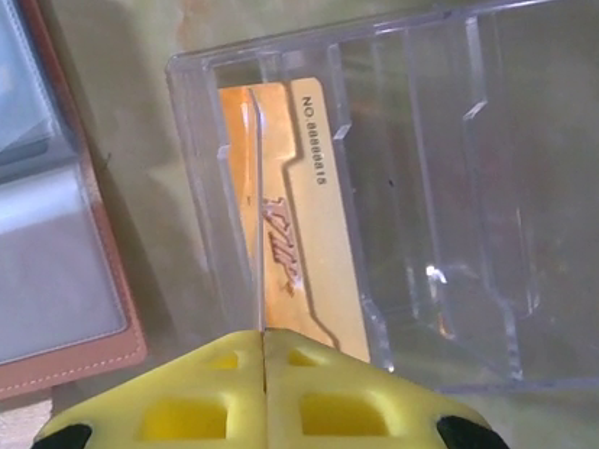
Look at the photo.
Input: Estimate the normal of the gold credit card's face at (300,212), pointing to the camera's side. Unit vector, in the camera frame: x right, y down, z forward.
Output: x=-0.60, y=0.38, z=-0.70
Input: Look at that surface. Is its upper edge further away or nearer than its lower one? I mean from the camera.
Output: Nearer.
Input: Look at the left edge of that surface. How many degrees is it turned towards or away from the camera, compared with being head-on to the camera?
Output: Away from the camera by 40 deg.
